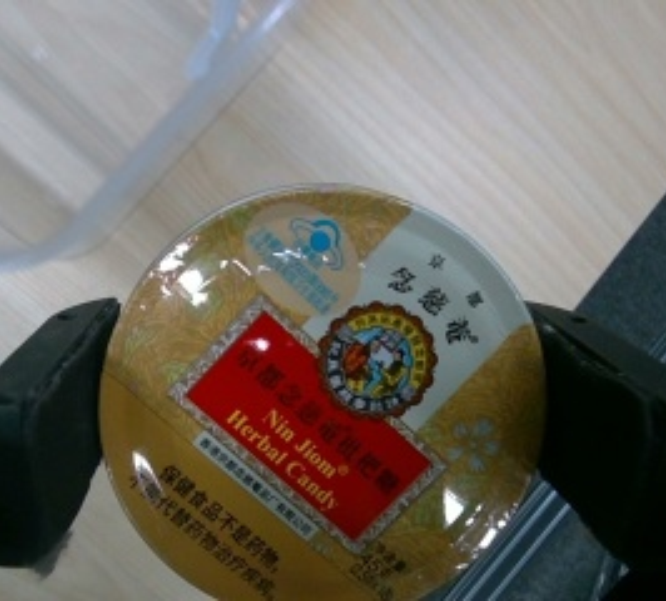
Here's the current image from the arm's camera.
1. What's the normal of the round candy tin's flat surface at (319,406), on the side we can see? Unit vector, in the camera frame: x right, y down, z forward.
x=0.15, y=0.10, z=-0.98
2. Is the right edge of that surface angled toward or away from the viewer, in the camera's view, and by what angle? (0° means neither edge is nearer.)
away by 7°
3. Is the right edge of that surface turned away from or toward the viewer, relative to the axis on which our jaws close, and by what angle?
away by 2°
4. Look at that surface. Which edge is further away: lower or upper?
lower
